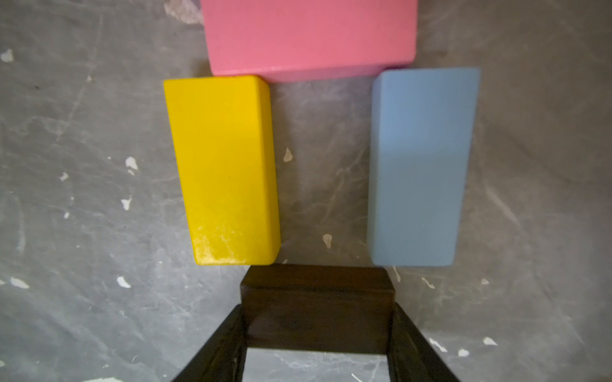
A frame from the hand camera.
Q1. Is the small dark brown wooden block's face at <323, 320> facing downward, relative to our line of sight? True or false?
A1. True

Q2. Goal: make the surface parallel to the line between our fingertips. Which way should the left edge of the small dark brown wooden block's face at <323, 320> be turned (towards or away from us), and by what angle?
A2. Turn it towards us by 2 deg

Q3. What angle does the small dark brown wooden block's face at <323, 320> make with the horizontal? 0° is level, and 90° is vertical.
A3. 3 deg

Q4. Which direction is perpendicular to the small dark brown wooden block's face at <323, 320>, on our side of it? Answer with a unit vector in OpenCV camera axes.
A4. [-0.07, 0.19, -0.98]

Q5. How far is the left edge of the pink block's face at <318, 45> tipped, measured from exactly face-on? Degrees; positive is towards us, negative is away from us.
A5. -1

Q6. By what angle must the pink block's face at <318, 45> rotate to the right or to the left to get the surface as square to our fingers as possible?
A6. Turn it right by 2 deg

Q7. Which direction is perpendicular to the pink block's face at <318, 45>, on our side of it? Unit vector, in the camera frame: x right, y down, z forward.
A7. [-0.07, 0.27, -0.96]

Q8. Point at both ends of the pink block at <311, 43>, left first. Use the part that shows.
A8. <206, 42> and <416, 45>

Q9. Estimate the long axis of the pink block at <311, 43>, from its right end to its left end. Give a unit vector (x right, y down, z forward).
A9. [-1.00, -0.03, 0.06]

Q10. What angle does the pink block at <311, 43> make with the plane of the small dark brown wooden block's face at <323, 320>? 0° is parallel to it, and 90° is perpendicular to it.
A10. 0 deg

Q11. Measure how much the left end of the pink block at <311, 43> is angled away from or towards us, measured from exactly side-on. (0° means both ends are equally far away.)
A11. Away by 3 deg

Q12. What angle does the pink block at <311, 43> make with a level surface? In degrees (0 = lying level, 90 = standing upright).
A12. 0 deg

